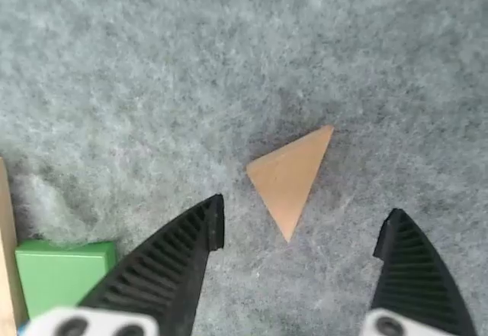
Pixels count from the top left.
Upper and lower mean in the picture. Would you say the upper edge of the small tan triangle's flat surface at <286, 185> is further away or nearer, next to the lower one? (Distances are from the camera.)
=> nearer
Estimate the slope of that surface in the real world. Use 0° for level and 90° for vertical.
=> 1°
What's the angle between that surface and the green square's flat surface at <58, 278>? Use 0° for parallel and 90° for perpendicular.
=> 1°
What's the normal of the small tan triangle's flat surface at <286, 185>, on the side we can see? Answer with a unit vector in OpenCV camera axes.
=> [0.01, 0.35, -0.93]
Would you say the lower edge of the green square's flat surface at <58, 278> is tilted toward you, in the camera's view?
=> no
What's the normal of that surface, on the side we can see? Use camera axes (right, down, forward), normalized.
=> [0.02, 0.36, -0.93]
